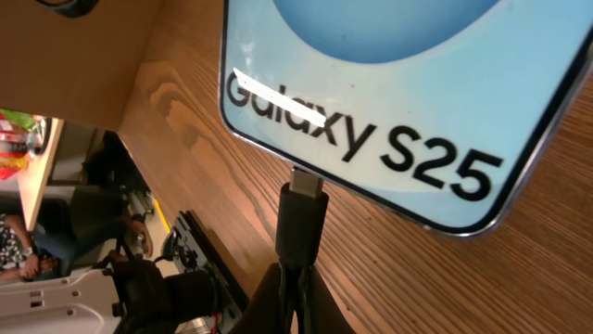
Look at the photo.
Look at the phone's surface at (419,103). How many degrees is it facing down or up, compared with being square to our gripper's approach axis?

Up by 8 degrees.

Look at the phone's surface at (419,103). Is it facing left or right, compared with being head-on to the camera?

Left.

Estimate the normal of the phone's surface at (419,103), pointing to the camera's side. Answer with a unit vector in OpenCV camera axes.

(-0.58, 0.22, -0.78)

